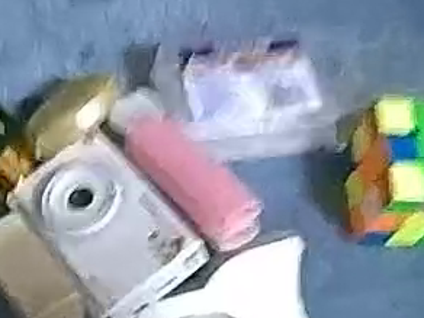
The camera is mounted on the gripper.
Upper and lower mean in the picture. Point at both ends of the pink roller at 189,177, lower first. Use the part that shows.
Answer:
248,243 and 129,112
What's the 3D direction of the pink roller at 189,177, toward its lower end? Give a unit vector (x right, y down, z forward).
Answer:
x=0.55, y=0.55, z=-0.62
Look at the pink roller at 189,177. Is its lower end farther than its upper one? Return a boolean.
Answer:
False
